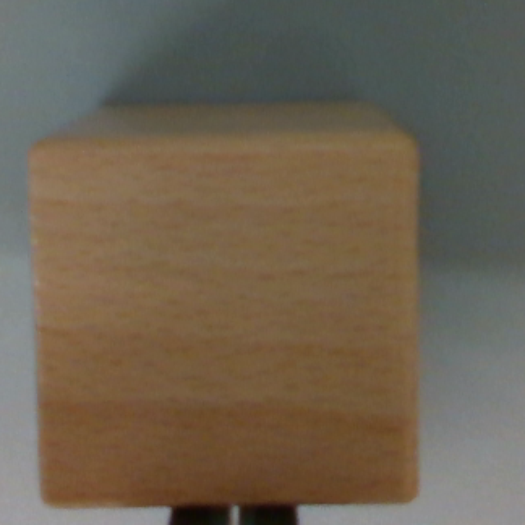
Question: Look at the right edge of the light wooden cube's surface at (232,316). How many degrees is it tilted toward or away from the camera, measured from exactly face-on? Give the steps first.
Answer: Normal (right, down, forward): [-0.01, 0.19, -0.98]
Result: toward by 3 degrees

